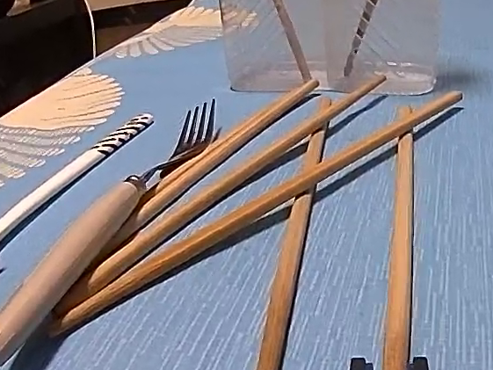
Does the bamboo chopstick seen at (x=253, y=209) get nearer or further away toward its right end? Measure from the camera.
Further away.
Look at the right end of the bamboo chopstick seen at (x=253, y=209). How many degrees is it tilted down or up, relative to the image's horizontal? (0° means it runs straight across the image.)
Up by 30°.
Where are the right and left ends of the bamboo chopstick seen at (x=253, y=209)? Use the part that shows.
(x=462, y=94) and (x=53, y=334)
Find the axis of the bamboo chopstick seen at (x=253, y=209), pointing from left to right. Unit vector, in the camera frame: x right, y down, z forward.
[0.74, -0.40, 0.54]
